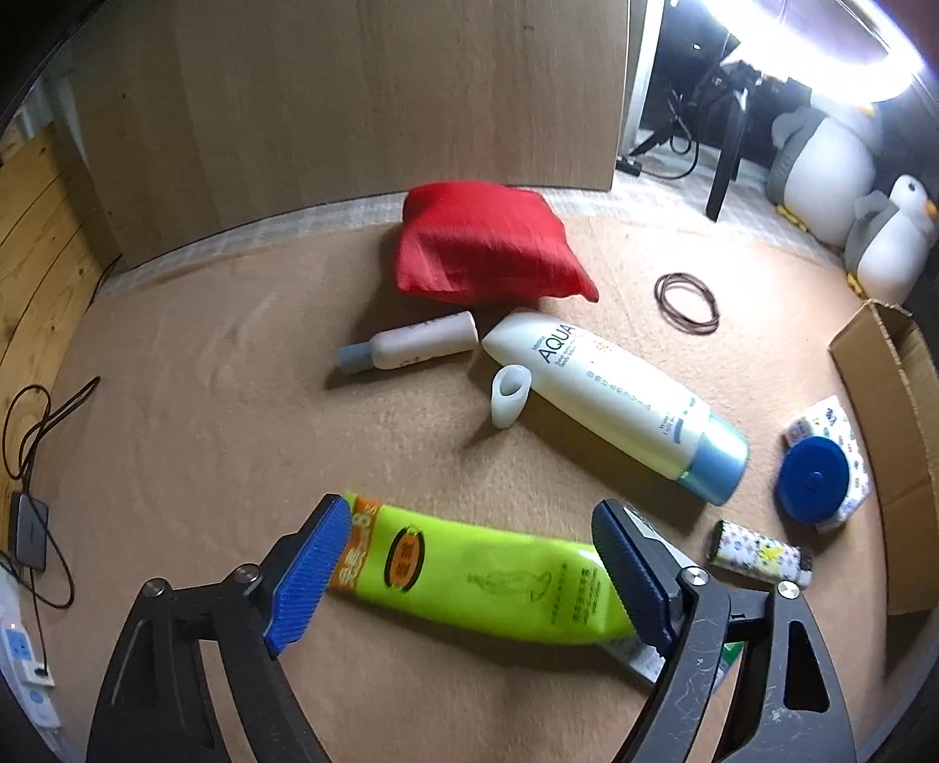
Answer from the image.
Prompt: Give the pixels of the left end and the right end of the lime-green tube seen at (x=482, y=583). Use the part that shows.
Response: (x=331, y=535) and (x=639, y=608)

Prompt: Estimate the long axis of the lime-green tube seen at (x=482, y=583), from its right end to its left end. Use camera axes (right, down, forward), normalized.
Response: (-0.95, -0.12, 0.28)

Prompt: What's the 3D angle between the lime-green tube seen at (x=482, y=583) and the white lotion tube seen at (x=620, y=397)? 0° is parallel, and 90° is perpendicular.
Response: 27°.

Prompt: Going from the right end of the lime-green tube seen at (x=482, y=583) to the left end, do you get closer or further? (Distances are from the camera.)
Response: Further.

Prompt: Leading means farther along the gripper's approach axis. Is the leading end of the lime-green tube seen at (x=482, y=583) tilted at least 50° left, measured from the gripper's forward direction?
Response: Yes.

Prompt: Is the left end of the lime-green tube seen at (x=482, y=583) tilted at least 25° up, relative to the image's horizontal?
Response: No.

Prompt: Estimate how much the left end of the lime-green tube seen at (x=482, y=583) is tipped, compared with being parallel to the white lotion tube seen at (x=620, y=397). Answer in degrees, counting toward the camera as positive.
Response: -8

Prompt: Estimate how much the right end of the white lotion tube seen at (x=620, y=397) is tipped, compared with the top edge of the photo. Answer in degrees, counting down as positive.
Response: 35

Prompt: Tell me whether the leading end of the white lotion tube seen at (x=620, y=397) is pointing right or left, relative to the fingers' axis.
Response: Left.

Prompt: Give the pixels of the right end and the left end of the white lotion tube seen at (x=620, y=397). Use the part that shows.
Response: (x=738, y=484) and (x=495, y=317)

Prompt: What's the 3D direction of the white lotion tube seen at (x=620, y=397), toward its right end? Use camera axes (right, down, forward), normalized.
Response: (0.76, 0.54, -0.38)

